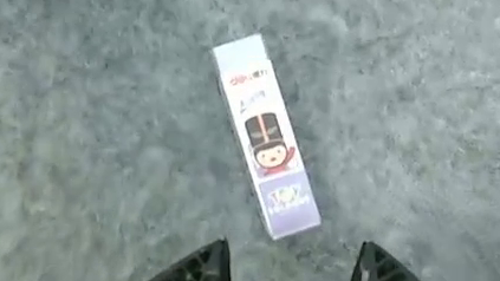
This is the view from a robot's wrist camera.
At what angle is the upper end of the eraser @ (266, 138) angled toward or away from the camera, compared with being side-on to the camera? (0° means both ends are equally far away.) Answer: 8 deg away from the camera
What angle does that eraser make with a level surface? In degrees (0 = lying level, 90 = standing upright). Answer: 0 deg
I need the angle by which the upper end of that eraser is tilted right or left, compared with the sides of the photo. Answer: 18 deg left
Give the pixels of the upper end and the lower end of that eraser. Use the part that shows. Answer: (235, 40) and (297, 233)
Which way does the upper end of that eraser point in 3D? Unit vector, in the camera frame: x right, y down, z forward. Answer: [-0.30, -0.94, 0.15]
